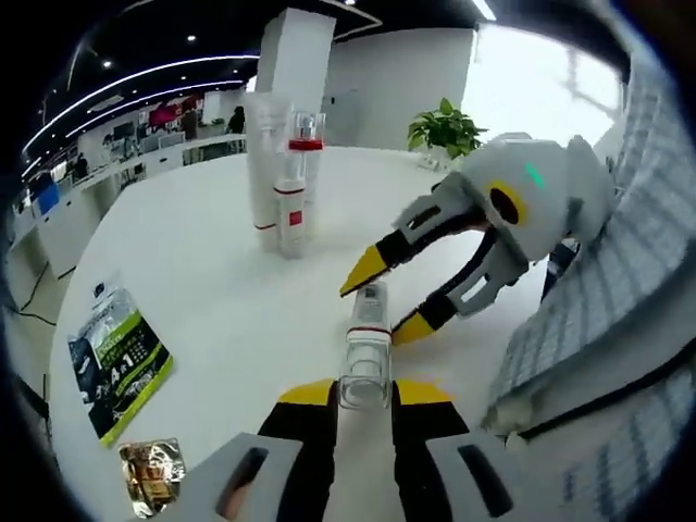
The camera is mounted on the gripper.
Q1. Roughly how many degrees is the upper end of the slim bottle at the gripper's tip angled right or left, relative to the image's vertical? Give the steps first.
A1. Ends: upper (370, 280); lower (364, 410)
Result: 3° right

